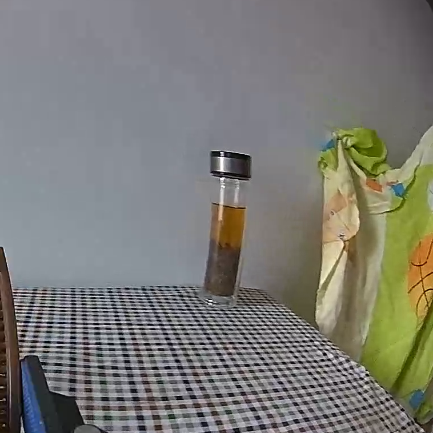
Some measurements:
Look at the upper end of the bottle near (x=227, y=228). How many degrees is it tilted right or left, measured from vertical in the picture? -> 5 degrees right
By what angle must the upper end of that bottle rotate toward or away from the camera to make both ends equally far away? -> Turn it 7 degrees away from the camera
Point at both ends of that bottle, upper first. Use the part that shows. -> (x=230, y=151) and (x=217, y=304)
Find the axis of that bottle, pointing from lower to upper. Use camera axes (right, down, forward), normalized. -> (0.10, -0.99, -0.09)
